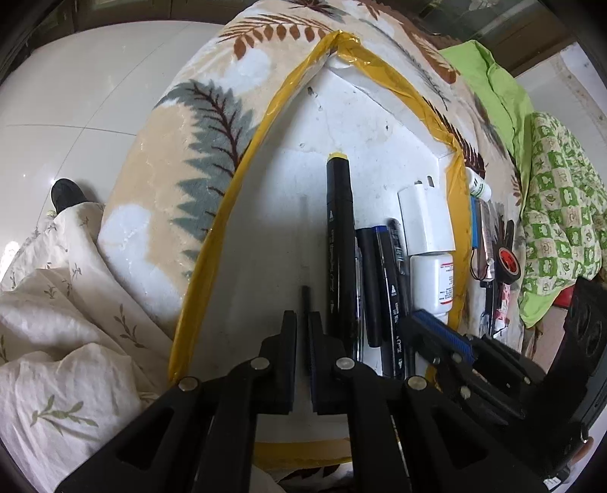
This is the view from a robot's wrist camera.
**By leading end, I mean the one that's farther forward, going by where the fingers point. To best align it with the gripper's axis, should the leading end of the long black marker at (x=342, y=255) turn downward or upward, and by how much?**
turn it downward by 66 deg

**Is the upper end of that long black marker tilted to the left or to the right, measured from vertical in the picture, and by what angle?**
to the left by 1 deg

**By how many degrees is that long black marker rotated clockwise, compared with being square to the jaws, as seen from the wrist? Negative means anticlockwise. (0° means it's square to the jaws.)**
0

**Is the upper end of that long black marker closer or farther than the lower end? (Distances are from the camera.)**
farther

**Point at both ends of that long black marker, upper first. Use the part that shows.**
(x=337, y=152) and (x=341, y=357)

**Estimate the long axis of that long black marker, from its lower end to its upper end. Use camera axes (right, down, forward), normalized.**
[0.00, -0.98, 0.18]

